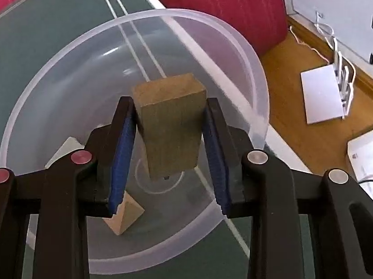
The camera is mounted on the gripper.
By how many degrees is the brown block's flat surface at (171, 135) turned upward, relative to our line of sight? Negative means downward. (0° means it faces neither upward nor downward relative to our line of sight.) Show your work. Normal (right, down, forward): [0.29, 0.72, -0.63]
Result: -47
